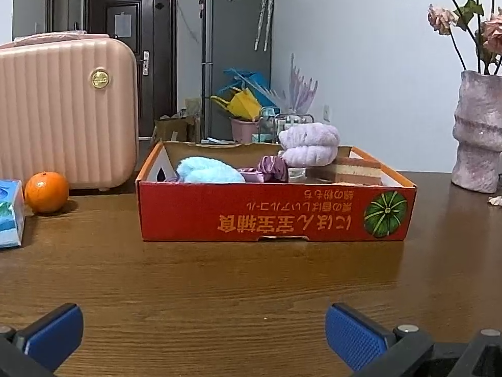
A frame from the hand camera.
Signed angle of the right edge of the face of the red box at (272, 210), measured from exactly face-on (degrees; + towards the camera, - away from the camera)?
-10
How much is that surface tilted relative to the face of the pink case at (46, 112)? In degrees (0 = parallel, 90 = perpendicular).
8 degrees
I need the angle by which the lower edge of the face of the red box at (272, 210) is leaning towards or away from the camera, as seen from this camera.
Away from the camera by 24 degrees
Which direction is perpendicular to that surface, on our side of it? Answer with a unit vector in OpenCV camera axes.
(0.12, 0.35, -0.93)
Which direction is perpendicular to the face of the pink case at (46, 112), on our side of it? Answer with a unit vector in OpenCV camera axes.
(0.24, 0.31, -0.92)
